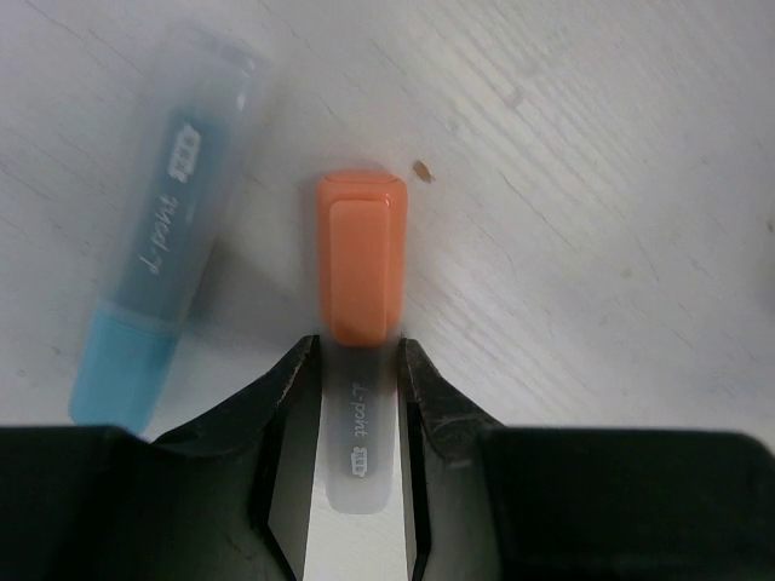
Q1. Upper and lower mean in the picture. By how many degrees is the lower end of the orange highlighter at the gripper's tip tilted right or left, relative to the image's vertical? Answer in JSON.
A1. {"direction": "left", "degrees": 1}

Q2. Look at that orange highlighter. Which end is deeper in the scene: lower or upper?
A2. the lower end

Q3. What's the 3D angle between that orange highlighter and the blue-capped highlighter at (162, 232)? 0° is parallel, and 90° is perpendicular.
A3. 24 degrees

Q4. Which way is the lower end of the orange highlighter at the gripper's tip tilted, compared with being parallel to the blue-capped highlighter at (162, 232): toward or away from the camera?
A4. away

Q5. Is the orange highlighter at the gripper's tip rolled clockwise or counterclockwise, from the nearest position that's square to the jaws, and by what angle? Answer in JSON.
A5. {"direction": "clockwise", "degrees": 2}

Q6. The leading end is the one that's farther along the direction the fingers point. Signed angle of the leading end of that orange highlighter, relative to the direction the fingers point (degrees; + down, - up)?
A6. -67

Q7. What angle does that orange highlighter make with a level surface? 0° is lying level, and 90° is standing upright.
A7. 2 degrees

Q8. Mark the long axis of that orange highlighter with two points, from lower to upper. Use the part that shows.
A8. (359, 513) and (363, 171)

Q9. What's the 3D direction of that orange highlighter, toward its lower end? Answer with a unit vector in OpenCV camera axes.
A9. (-0.04, 0.89, 0.46)

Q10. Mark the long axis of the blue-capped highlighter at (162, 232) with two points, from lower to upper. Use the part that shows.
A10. (107, 428) and (220, 35)

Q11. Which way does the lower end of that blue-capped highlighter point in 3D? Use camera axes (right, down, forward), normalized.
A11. (-0.40, 0.87, 0.28)

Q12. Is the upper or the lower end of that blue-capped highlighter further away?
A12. the lower end

